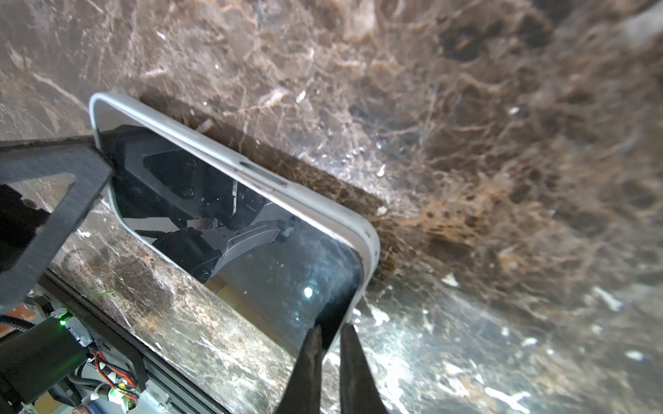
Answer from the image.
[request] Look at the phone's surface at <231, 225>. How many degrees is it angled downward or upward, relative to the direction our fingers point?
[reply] Upward by 5 deg.
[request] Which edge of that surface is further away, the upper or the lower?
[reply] The lower edge.
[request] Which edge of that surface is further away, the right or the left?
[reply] The left edge.
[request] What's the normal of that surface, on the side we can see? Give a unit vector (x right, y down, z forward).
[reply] (-0.40, 0.35, -0.85)
